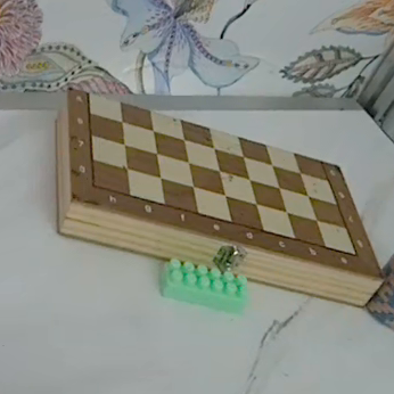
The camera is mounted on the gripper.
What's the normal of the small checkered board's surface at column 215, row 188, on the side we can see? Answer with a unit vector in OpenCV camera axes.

x=0.42, y=-0.71, z=-0.57

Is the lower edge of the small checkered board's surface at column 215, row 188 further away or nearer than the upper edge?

nearer

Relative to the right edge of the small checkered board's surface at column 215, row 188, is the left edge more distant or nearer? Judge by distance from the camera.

nearer

